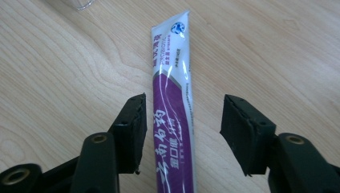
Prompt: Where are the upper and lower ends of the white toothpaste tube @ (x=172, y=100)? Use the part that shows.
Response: (x=168, y=11) and (x=176, y=192)

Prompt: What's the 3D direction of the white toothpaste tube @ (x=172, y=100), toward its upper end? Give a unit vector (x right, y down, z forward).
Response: [-0.04, -0.98, 0.20]

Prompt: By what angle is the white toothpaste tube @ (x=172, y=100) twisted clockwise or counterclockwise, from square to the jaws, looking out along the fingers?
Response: CCW by 3°

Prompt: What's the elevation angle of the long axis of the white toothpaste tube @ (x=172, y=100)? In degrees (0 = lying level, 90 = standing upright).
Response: 3°

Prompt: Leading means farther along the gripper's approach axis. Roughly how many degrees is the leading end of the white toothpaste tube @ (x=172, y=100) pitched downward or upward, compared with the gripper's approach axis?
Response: up by 60°

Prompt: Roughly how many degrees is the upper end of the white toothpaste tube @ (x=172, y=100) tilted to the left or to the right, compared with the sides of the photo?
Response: left by 2°

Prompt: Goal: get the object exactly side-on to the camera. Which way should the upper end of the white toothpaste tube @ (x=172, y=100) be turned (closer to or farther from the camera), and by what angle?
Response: turn it closer to the camera by 13°

